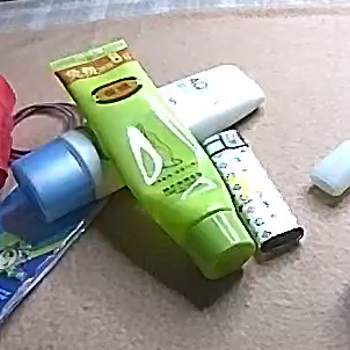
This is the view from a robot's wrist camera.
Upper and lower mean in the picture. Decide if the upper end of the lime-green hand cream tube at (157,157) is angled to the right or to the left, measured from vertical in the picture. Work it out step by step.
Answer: Ends: upper (78,43); lower (238,270)
Result: Left
